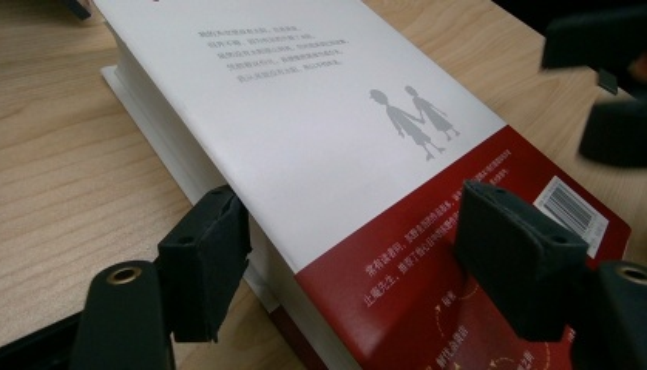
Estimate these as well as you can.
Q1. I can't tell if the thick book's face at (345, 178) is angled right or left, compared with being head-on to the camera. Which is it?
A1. Right

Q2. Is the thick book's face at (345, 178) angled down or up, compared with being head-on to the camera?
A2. Up

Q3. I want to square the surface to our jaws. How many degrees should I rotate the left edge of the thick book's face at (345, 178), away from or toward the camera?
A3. Turn it away from the camera by 17°

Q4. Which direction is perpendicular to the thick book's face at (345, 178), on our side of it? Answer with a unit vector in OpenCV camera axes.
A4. (0.31, -0.56, -0.77)

